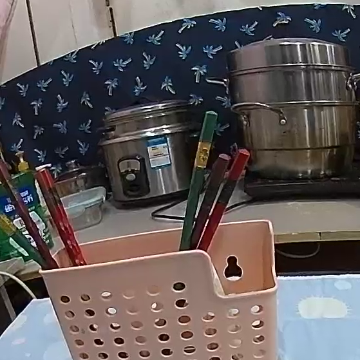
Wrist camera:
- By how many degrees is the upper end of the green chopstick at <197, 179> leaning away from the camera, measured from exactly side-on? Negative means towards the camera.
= -13
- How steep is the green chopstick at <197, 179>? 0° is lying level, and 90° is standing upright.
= 71°
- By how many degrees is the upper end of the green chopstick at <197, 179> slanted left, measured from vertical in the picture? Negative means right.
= -11
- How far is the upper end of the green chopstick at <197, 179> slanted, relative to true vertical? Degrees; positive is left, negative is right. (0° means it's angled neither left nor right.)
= -18
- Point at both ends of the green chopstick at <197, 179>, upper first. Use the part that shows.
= <212, 110> and <184, 250>
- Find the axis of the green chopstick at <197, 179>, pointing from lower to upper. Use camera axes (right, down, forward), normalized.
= [0.15, -0.96, -0.22]
